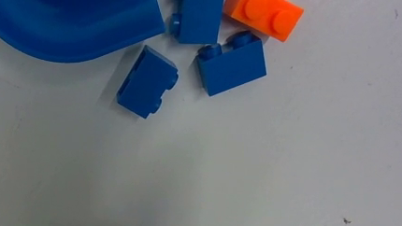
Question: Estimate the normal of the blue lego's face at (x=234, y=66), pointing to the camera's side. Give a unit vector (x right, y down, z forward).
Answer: x=0.17, y=0.34, z=-0.93

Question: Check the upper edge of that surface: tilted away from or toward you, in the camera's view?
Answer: toward

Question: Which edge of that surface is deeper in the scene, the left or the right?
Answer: right

